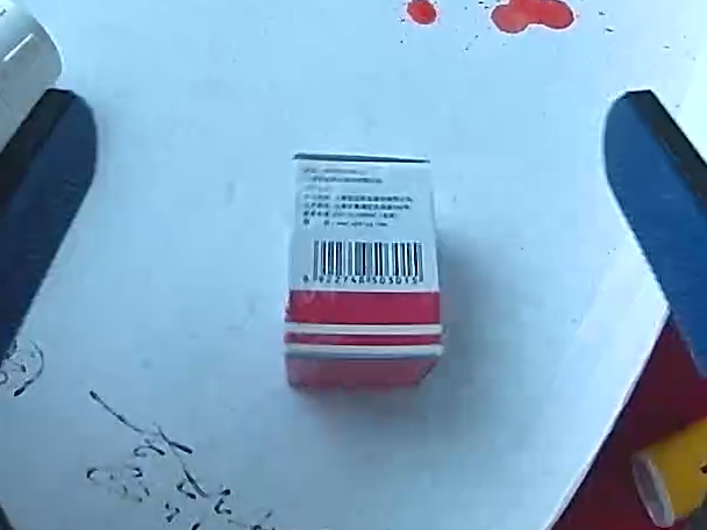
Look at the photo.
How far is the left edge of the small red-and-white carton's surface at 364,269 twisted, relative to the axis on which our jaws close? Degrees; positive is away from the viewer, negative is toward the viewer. -4
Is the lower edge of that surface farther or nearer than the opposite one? Nearer
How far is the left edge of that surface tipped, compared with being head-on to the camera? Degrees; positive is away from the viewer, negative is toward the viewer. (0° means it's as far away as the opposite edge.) -6
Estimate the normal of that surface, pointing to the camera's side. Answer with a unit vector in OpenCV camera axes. [0.08, -0.34, -0.94]
